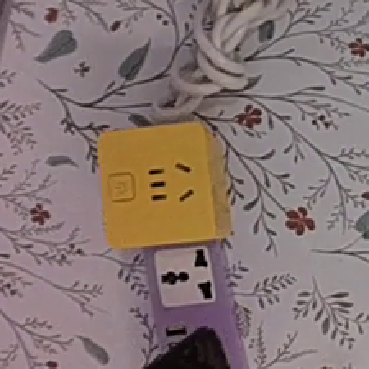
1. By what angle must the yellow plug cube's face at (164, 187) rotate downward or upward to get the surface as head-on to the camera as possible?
Turn it 3 degrees down
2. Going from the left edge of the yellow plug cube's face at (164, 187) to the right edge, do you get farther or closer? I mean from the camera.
Closer
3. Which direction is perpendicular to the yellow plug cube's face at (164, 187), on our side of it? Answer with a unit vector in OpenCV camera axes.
[-0.21, -0.06, -0.98]
